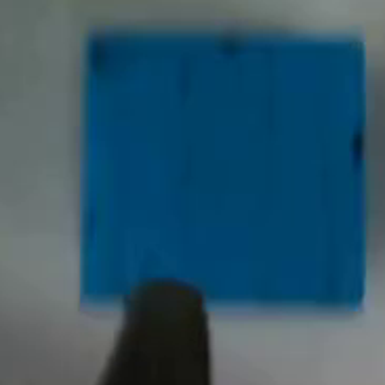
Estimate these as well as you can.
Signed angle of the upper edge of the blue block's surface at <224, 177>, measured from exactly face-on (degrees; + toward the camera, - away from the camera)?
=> 0
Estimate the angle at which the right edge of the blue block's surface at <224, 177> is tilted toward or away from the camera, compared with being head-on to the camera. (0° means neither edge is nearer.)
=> away by 4 degrees
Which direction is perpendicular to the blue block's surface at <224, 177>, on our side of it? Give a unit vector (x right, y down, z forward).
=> (0.04, 0.02, -1.00)
